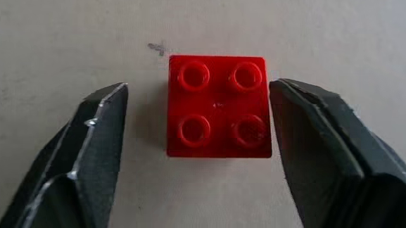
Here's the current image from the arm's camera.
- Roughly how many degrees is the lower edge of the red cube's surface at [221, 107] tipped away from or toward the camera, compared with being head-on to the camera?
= 8° toward the camera.
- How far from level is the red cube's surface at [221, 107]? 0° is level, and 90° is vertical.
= 3°.
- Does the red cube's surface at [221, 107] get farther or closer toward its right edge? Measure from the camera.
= Farther.
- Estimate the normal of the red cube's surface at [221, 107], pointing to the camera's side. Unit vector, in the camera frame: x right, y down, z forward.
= (0.09, -0.11, -0.99)
